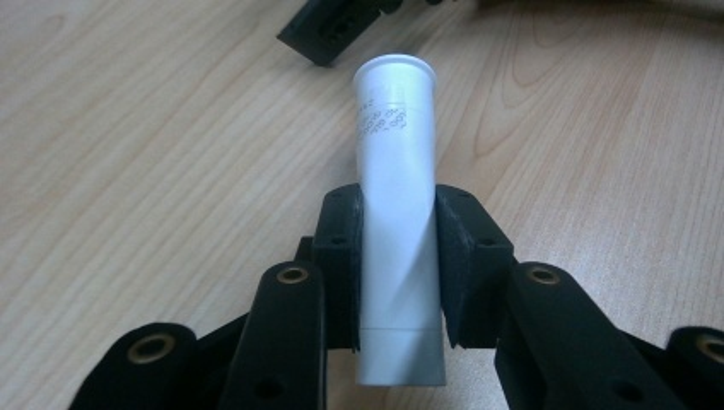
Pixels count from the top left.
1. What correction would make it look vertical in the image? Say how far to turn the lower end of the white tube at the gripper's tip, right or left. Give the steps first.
Ends: lower [401, 385]; upper [393, 54]
Result: Turn it left by 1 deg
